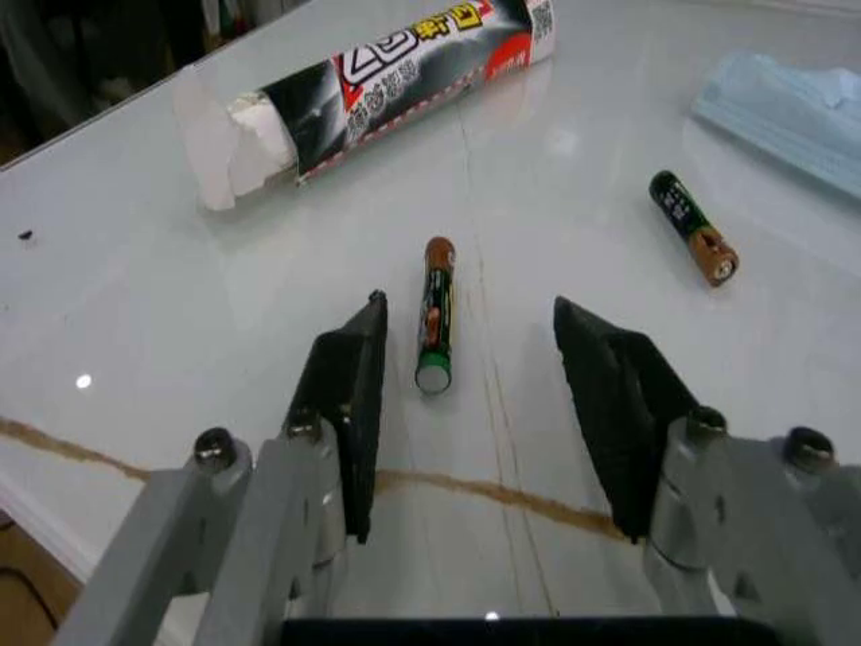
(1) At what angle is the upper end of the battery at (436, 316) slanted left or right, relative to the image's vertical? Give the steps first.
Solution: Ends: upper (441, 237); lower (431, 394)
Result: 4° right
